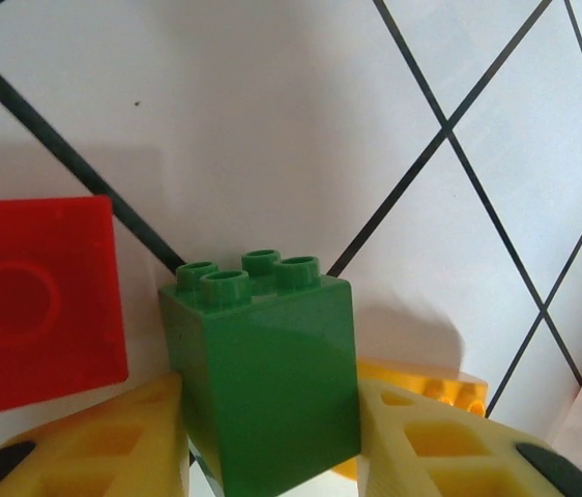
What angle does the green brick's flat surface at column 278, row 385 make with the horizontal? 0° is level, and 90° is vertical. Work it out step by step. Normal (right, down, forward): [0.46, 0.03, -0.89]
Up: [0.54, 0.05, -0.84]
Result: 5°
